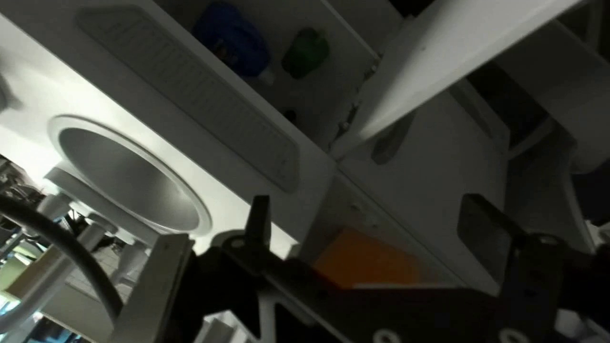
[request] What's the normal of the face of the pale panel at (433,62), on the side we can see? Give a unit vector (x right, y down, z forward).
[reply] [-0.78, -0.58, -0.24]
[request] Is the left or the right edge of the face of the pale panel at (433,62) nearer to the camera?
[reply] Right.
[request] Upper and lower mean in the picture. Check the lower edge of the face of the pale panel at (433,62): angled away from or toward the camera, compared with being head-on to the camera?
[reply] Toward.
